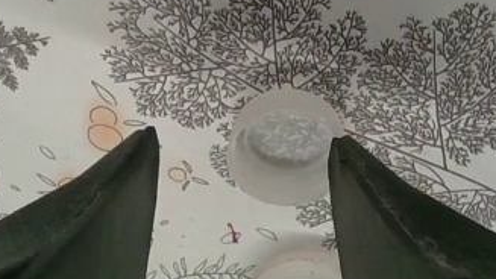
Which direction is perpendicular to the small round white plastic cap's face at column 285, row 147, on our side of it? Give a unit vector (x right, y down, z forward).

(-0.10, 0.57, -0.82)

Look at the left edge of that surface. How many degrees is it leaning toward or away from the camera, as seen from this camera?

away from the camera by 3 degrees

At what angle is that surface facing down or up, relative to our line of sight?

down by 36 degrees

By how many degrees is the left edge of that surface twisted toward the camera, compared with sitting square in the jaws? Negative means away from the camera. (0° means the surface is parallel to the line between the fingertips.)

-5

